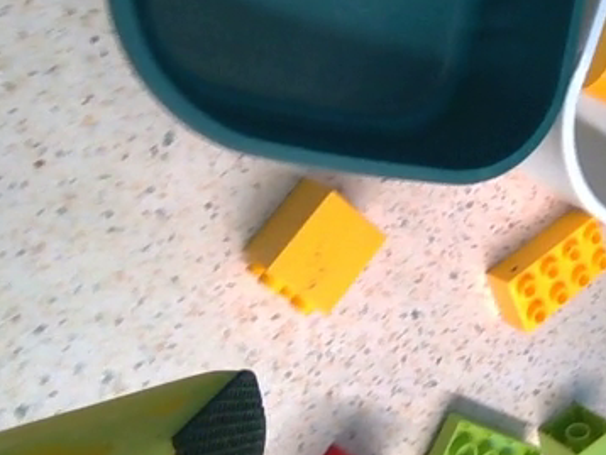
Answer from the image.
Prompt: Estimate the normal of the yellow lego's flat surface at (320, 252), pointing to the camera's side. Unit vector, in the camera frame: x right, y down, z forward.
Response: x=0.34, y=0.20, z=-0.92

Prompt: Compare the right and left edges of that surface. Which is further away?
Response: The right edge

